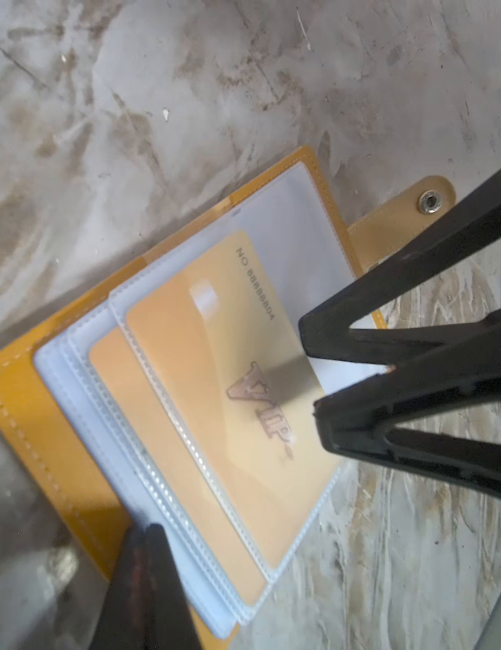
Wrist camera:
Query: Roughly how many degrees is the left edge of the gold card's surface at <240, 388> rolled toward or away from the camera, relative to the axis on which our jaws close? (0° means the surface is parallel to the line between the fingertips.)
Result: Toward by 30 degrees.
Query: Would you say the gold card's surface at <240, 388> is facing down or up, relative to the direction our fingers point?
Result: Up.
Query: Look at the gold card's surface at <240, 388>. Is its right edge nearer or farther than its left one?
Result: Farther.
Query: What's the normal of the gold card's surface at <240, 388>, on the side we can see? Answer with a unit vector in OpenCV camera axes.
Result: (0.73, -0.16, -0.67)
